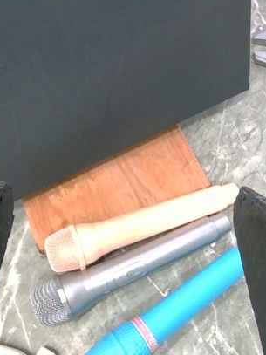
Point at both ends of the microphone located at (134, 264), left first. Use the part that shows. (34, 312) and (228, 218)
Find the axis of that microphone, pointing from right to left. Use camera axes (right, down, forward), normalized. (-0.89, 0.36, -0.28)
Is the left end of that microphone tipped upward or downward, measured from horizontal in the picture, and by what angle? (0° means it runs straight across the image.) 26° down.
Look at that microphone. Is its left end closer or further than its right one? Closer.
